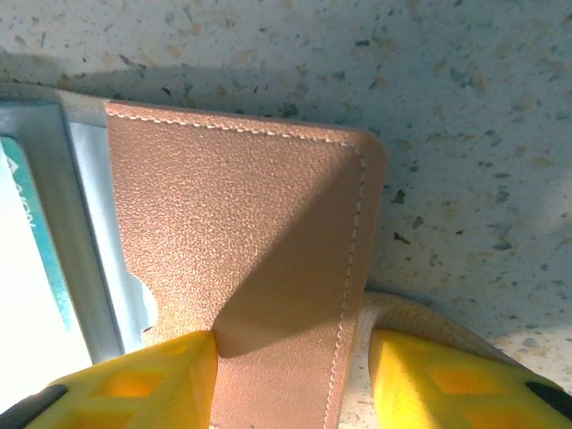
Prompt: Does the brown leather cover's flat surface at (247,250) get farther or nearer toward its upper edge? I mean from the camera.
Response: nearer

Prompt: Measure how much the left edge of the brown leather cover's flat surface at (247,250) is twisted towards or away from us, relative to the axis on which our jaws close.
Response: away by 14°

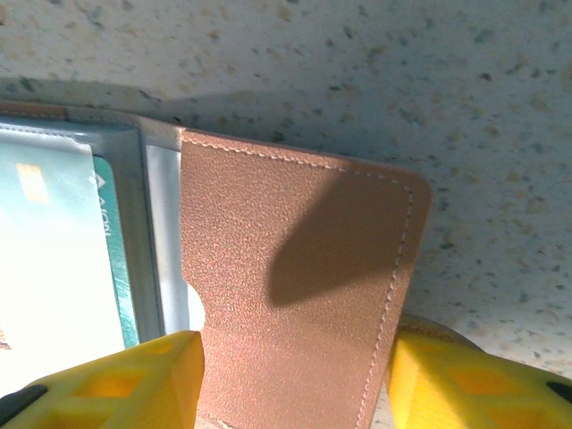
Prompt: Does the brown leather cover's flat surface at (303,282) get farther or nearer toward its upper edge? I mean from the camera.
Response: nearer

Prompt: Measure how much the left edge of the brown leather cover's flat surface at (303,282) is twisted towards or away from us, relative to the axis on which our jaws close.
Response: away by 18°

